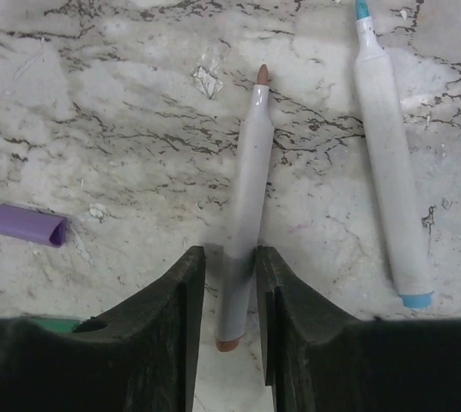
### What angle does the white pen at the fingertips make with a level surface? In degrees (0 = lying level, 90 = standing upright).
0°

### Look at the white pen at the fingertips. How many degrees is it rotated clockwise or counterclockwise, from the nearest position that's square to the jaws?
CW by 9°

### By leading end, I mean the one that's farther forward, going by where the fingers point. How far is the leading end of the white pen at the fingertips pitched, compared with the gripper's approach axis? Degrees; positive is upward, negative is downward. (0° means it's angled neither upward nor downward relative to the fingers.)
54

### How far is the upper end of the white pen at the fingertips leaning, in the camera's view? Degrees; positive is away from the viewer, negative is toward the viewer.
-16

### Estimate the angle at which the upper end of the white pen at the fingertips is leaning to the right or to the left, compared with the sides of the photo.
right by 7°

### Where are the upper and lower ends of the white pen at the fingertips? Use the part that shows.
(264,64) and (226,352)

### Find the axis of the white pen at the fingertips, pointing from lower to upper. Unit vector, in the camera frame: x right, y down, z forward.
(0.12, -0.96, -0.24)

